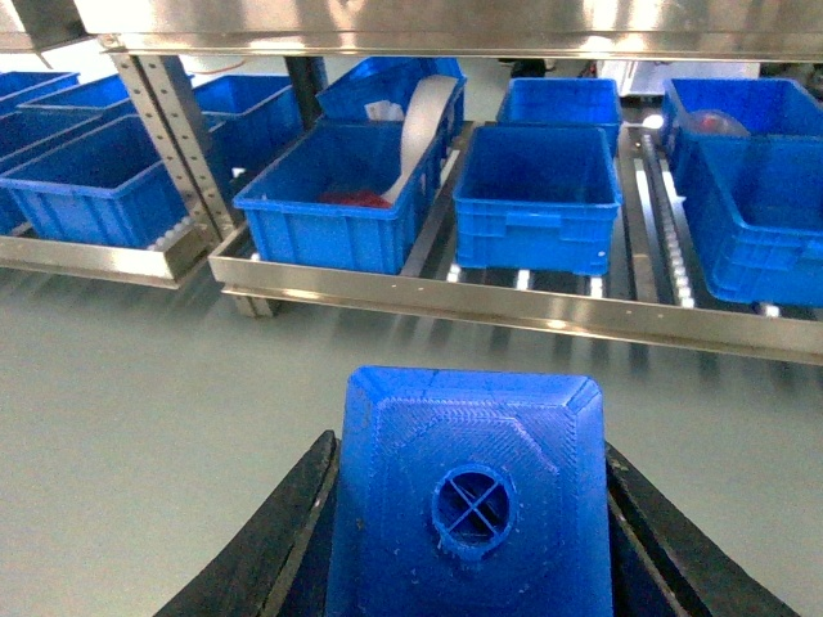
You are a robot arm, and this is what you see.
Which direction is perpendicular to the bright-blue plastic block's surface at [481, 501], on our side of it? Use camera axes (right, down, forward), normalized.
[-0.13, -0.26, -0.96]
